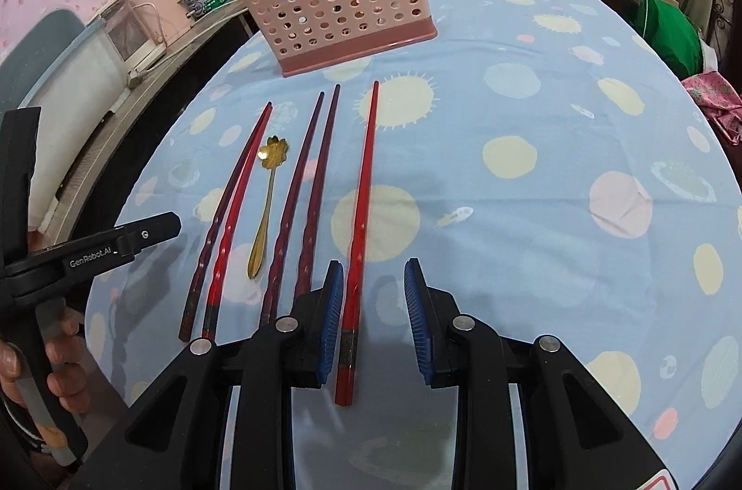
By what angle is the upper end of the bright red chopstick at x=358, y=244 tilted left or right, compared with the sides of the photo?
Right by 6 degrees

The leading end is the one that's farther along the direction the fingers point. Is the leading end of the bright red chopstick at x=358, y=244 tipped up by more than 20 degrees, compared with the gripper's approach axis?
Yep

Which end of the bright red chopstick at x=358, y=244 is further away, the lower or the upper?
Upper

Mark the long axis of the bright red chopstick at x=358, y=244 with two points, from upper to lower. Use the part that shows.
x=376, y=81 and x=343, y=406

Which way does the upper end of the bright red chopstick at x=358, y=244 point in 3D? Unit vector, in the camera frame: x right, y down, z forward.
[0.07, -0.91, 0.40]

